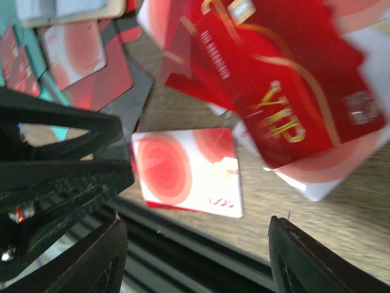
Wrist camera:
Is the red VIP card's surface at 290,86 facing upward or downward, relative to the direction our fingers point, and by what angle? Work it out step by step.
Normal (right, down, forward): (-0.58, 0.24, -0.78)
Fingers: (0.01, -0.42, 0.91)
Result: 8 degrees upward
